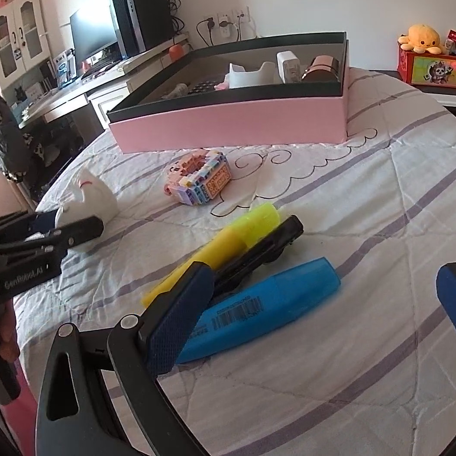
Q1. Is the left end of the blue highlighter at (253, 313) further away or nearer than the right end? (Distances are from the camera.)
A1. Further away.

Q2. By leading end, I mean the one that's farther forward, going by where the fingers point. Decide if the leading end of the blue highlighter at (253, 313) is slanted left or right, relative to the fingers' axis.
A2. Right.

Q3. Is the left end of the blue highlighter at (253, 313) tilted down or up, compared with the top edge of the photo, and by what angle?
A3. Down by 28°.

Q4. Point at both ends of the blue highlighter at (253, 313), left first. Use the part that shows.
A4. (171, 353) and (333, 267)

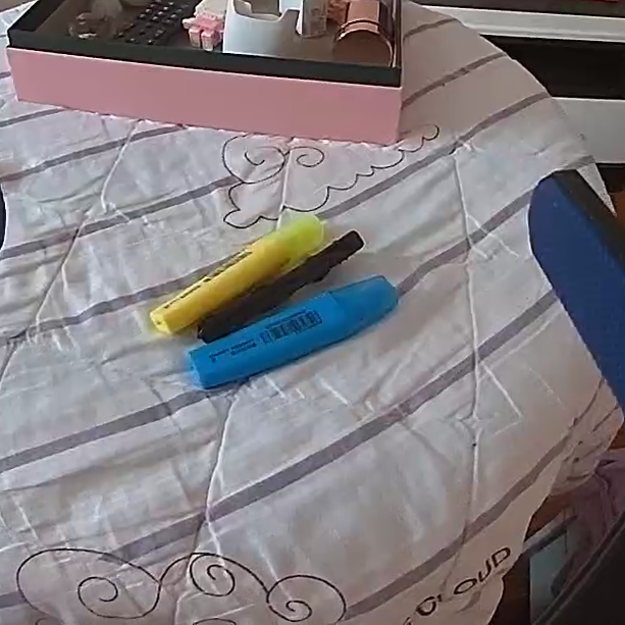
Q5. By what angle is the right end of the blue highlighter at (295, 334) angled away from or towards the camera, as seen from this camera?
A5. Away by 11°.

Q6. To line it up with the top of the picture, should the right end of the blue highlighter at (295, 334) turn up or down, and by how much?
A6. Turn it down by 23°.

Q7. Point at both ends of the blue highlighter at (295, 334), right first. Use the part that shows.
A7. (395, 289) and (193, 373)

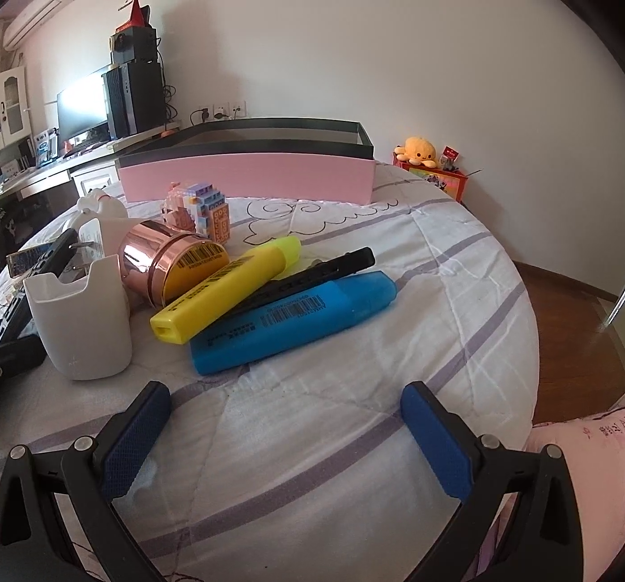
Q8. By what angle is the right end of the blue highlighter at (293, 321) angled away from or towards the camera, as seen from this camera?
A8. Away by 14°.

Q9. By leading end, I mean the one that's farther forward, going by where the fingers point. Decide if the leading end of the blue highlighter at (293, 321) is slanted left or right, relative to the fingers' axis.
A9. Right.

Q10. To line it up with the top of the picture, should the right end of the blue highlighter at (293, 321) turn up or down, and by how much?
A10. Turn it down by 20°.

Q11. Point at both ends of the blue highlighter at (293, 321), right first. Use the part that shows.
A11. (395, 284) and (191, 357)

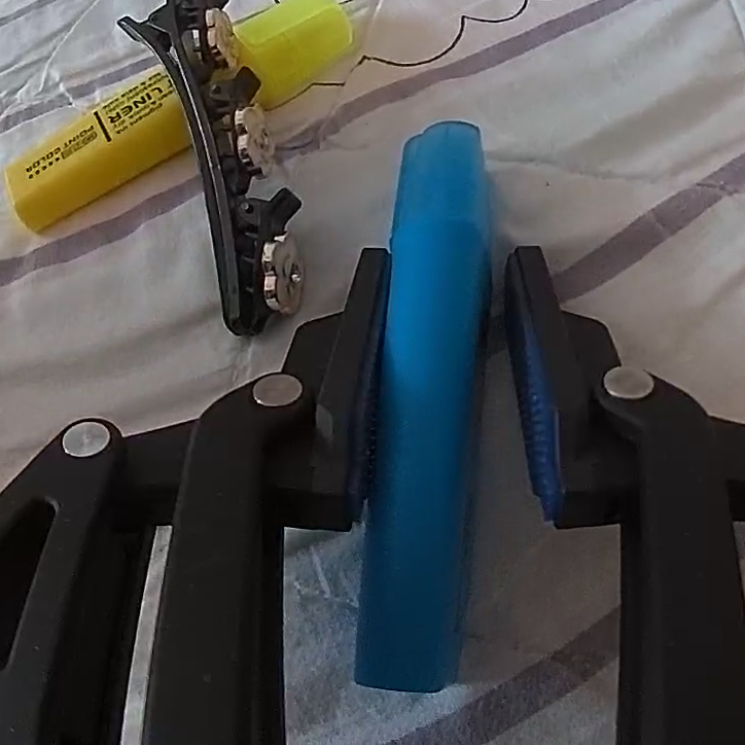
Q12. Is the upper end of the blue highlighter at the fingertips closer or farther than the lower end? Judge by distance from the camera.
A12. Farther.

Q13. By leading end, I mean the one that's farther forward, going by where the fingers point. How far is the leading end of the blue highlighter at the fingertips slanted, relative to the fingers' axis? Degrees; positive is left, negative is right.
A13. -4

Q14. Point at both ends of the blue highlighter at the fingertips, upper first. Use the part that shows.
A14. (449, 120) and (403, 693)

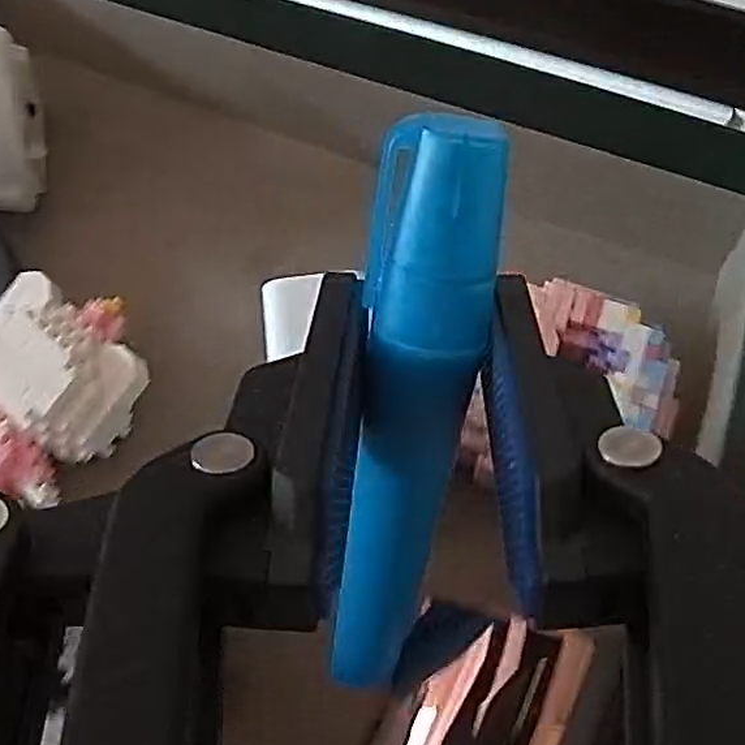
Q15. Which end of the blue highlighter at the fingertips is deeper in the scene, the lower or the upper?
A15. Lower.

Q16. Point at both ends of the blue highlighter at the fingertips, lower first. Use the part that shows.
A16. (362, 687) and (463, 118)

